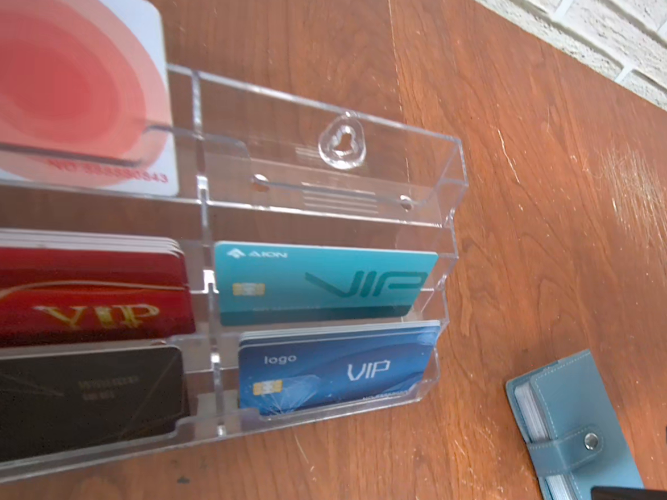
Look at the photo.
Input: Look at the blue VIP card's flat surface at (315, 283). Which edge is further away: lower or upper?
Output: lower
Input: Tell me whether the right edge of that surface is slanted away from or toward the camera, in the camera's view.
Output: away
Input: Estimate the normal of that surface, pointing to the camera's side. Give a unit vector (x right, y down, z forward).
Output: [0.15, 0.75, -0.64]
